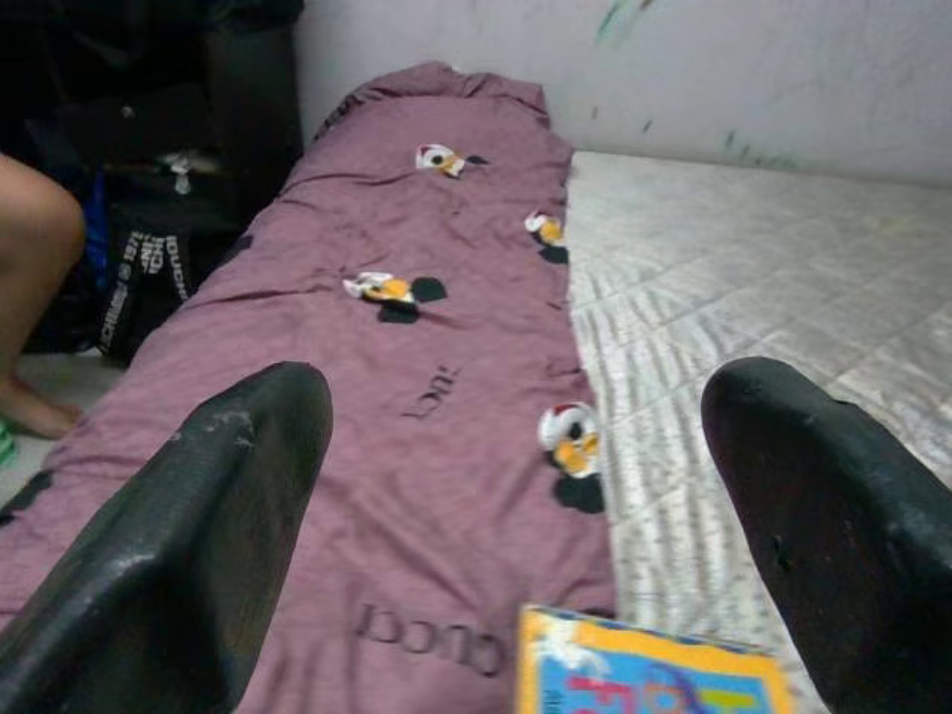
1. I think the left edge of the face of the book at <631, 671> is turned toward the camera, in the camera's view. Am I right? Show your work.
Normal (right, down, forward): [0.23, -0.72, -0.65]
Result: Yes.
